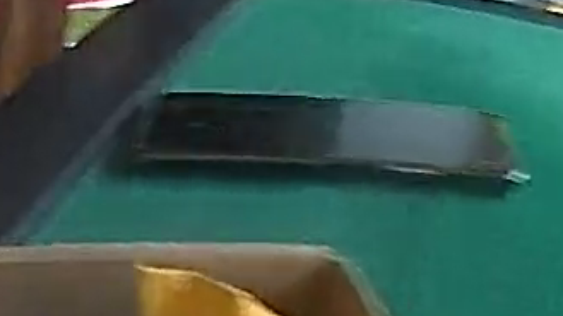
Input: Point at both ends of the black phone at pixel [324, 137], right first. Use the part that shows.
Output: [527, 161] and [121, 126]
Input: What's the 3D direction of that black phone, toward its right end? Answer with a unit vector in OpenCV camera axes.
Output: (0.99, 0.10, -0.02)
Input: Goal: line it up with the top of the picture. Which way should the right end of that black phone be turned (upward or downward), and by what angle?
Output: turn it upward by 5°
